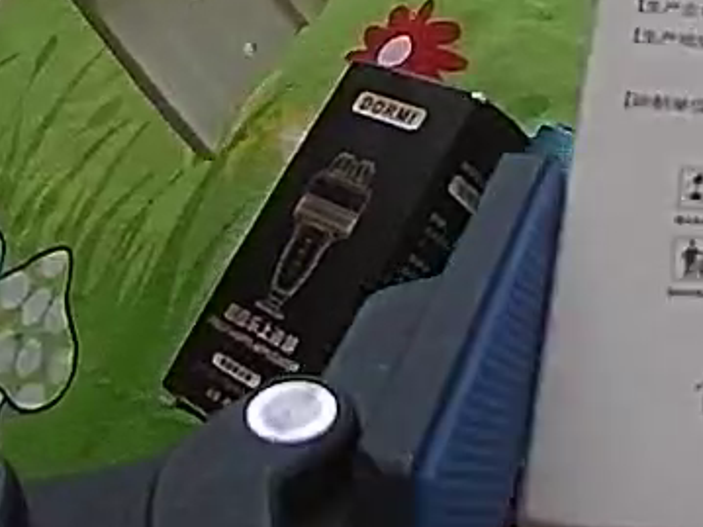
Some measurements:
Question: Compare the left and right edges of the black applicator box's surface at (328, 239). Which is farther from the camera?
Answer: The left edge

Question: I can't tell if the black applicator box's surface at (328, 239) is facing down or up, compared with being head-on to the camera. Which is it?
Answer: Up

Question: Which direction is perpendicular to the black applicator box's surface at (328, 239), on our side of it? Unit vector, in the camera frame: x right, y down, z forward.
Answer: [-0.57, -0.44, -0.69]

